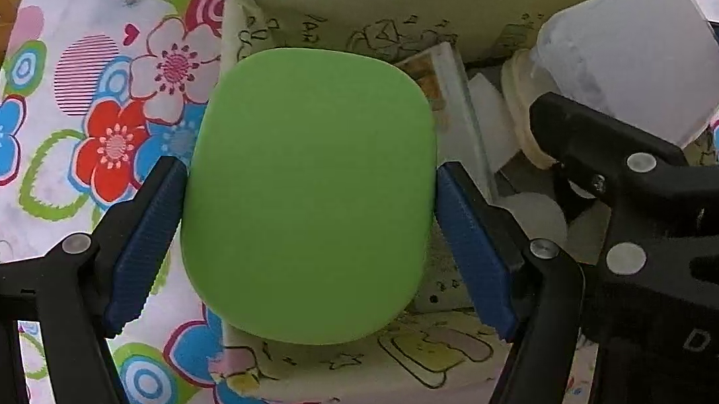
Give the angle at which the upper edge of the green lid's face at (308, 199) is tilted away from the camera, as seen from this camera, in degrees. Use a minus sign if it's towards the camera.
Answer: 3
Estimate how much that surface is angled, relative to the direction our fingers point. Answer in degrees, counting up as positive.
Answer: 39
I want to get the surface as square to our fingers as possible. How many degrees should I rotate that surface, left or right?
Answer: turn it 2 degrees right
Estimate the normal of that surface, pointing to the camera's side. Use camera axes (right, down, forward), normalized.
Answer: [0.11, -0.05, -0.99]
